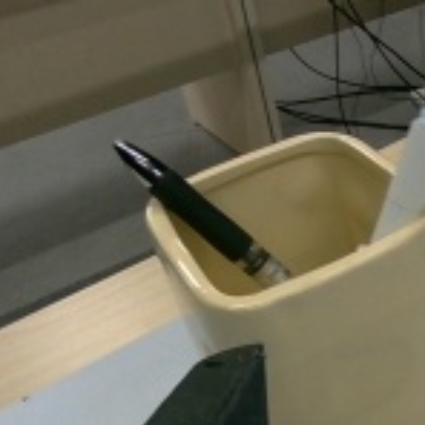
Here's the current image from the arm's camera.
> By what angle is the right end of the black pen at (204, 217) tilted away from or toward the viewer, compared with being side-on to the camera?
4° away
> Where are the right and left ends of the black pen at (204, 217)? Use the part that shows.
(283, 285) and (116, 141)
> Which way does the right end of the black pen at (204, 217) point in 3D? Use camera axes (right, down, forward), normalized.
[0.75, 0.66, 0.08]
